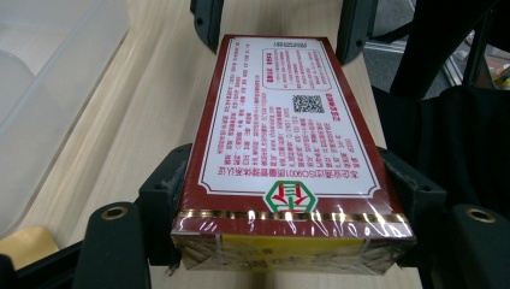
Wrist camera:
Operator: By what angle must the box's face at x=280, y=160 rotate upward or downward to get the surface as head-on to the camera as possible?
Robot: Turn it down by 38 degrees.
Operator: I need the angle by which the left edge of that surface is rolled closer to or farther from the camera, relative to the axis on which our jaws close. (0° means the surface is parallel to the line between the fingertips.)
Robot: Closer by 1 degree.
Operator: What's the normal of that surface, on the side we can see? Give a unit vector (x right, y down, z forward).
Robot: (0.01, -0.67, -0.75)
